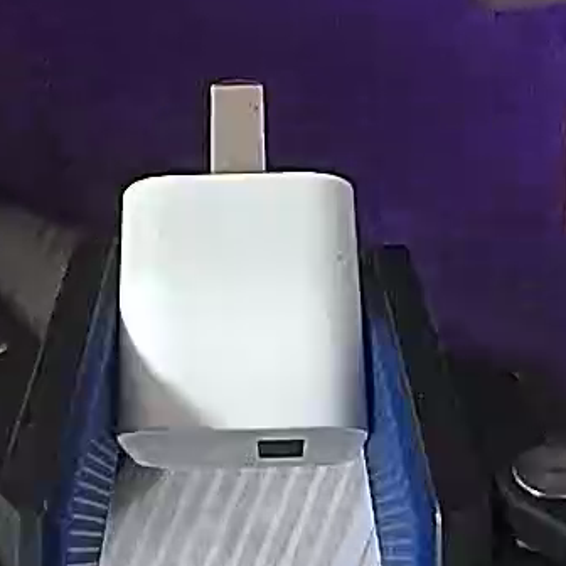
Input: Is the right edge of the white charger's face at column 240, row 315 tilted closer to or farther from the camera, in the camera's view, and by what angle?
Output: Closer by 6 degrees.
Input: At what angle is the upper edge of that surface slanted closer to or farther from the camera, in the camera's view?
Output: Farther by 13 degrees.
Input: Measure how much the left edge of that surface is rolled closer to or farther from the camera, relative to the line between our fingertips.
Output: Farther by 6 degrees.
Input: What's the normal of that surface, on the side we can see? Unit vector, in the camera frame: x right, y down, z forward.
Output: (-0.06, -0.25, -0.97)
